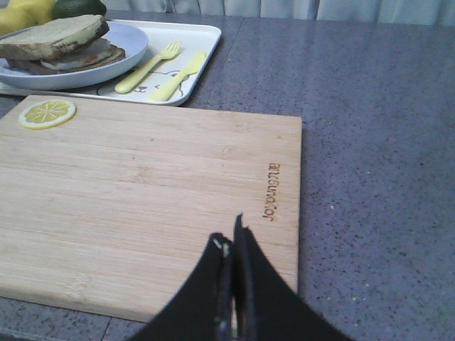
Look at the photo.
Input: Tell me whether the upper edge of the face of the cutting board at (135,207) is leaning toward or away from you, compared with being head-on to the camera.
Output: away from me
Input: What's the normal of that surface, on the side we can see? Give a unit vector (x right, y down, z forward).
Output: (-0.01, -0.74, -0.67)
